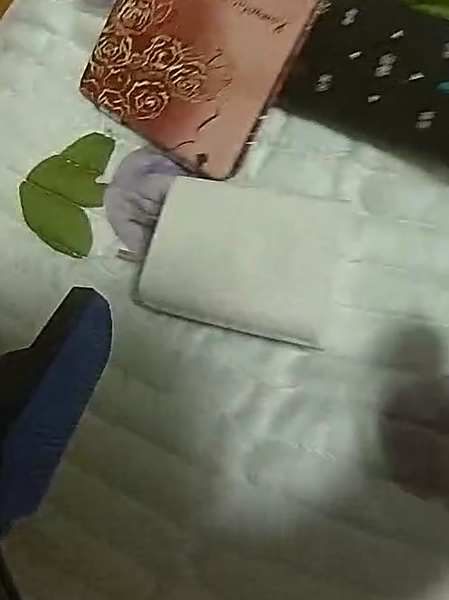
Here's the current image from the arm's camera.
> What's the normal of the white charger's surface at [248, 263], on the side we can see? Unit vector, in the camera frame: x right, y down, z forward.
[-0.27, -0.01, -0.96]
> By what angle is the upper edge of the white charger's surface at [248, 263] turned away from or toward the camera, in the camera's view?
5 degrees away
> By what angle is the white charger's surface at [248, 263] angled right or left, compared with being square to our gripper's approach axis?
10 degrees left
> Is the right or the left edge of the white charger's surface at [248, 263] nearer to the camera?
right
